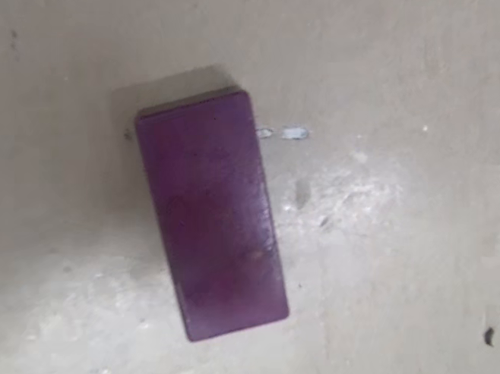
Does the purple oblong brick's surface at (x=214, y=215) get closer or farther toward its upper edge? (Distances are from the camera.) closer
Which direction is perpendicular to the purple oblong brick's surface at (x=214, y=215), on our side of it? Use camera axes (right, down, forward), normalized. x=0.13, y=0.27, z=-0.95
